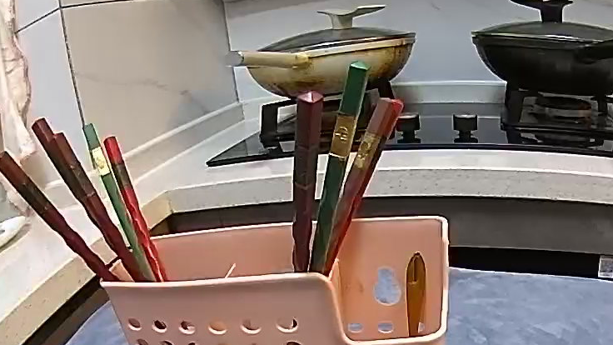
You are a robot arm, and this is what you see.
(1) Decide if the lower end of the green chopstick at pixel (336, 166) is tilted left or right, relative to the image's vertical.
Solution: left
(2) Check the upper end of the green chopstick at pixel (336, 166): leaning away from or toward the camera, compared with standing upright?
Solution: toward
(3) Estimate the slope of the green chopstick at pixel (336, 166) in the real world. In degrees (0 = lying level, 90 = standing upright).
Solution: 65 degrees
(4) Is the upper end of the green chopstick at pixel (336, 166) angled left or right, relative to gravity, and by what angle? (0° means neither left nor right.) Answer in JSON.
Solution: {"direction": "right", "degrees": 16}
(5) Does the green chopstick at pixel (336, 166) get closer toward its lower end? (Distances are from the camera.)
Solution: no
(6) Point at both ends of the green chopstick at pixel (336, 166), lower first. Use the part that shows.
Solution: (315, 271) and (361, 62)
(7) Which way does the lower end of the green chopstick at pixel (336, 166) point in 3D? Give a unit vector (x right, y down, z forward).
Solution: [-0.12, 0.81, 0.57]
